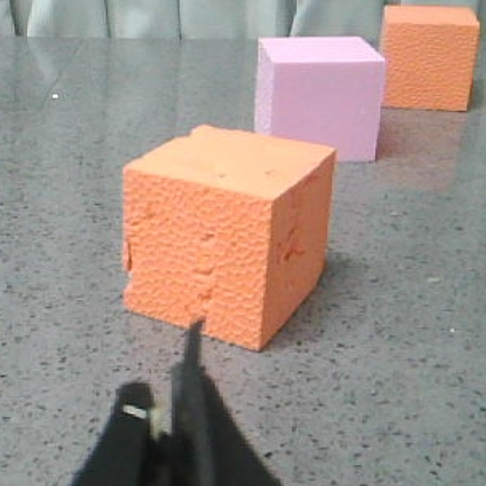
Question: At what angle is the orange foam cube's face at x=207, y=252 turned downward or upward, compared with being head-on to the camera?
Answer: down by 26°

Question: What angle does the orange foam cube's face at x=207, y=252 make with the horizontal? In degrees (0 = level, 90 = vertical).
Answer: 89°

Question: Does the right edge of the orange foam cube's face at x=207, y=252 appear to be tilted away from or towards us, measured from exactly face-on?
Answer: towards

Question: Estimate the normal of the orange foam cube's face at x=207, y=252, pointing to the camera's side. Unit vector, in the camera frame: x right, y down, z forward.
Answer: [-0.43, 0.37, -0.82]

